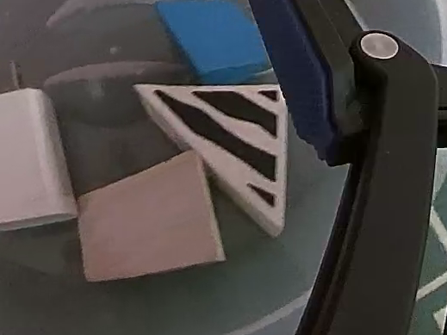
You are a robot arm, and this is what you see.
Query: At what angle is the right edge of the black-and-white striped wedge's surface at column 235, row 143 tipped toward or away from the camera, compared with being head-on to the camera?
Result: 1 deg toward
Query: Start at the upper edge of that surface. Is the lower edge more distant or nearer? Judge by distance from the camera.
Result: Nearer
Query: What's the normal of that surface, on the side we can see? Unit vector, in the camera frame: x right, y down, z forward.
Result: (-0.04, -0.25, -0.97)
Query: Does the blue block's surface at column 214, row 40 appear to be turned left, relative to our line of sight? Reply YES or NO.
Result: NO
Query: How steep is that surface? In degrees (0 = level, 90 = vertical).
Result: 43 deg
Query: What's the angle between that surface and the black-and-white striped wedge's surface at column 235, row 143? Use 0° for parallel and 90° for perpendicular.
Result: 41 deg
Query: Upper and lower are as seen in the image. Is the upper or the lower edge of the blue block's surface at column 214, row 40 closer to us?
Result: Lower
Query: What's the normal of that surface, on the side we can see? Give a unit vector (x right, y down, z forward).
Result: (0.53, -0.52, -0.67)
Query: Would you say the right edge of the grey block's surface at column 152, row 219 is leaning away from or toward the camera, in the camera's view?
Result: Toward
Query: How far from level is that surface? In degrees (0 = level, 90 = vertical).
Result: 42 deg
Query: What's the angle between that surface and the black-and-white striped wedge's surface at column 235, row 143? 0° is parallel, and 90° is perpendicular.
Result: 43 deg
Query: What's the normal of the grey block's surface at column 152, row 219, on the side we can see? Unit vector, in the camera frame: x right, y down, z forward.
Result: (-0.66, 0.08, -0.75)
